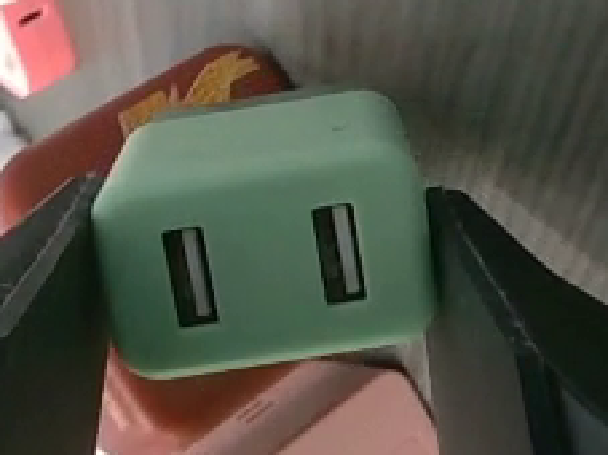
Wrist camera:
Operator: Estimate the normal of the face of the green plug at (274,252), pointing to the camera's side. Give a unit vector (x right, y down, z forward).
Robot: (0.04, 0.31, -0.95)
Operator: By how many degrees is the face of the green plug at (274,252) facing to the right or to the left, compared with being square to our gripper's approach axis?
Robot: 2° right
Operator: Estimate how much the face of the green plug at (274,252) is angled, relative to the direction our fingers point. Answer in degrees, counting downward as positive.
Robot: -41
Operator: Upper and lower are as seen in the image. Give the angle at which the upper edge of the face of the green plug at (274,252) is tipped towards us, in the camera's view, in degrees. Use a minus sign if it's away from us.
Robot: 19
